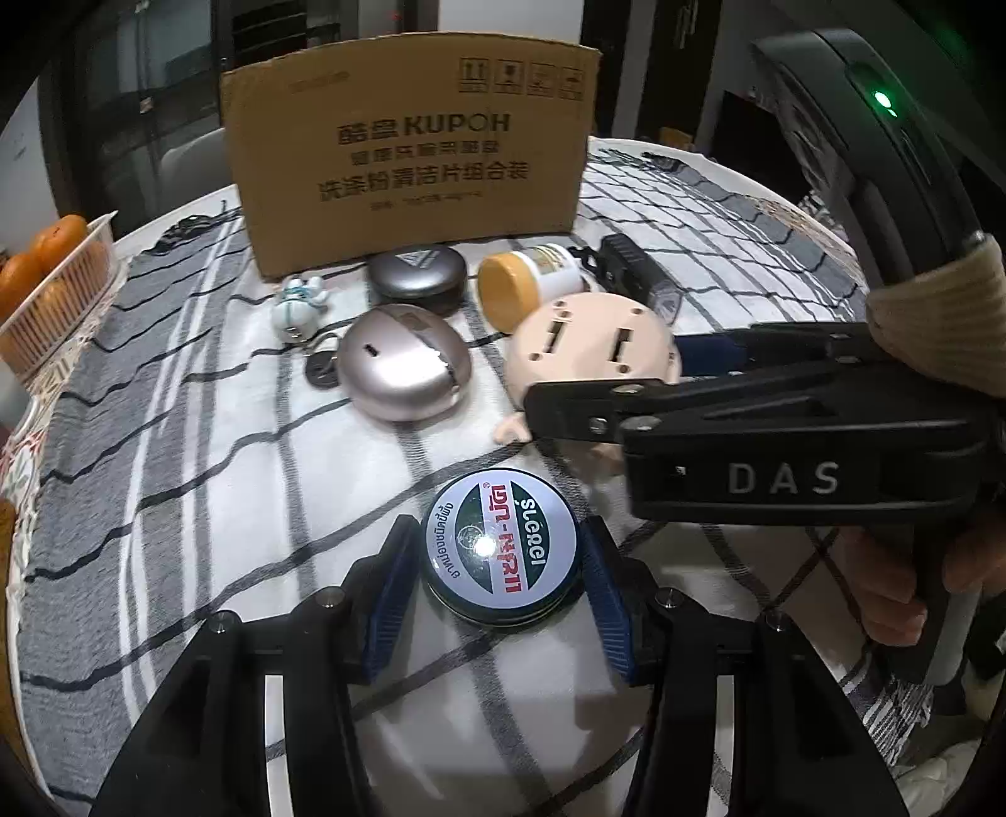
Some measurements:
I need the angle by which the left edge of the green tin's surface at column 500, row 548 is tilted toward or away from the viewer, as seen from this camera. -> 3 degrees toward the viewer.
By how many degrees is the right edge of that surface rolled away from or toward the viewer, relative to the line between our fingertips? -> 1 degree away from the viewer.
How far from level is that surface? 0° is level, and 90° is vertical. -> 1 degree.
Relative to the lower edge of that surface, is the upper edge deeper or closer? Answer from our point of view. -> Deeper.
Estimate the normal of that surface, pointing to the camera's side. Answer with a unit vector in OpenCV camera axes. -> [0.05, -0.62, -0.78]
